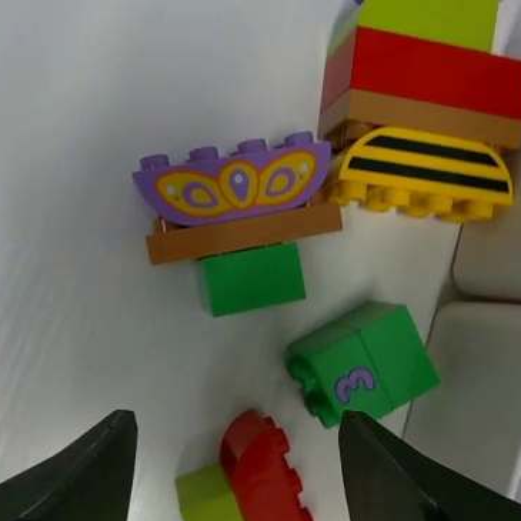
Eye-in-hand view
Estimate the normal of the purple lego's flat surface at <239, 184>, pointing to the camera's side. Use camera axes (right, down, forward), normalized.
[0.21, 0.05, -0.98]

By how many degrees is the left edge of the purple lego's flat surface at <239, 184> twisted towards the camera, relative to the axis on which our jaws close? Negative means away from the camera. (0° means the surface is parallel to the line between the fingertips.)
10

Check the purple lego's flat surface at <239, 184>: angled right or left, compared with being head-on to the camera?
Right

